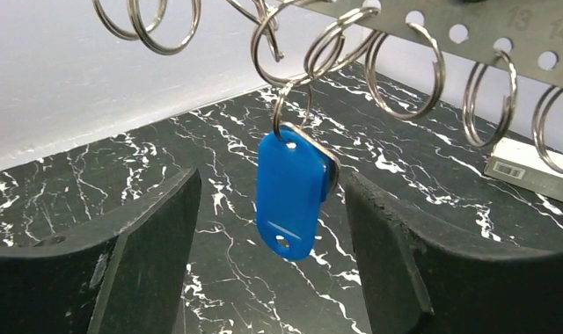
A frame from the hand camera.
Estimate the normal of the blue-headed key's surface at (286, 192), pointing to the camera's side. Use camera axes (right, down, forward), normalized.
[-0.49, 0.41, -0.77]
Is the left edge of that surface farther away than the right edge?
Yes
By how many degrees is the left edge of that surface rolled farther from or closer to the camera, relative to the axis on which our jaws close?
Farther by 29 deg
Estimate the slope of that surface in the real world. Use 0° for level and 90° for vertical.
81 deg
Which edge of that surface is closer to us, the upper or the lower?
Upper
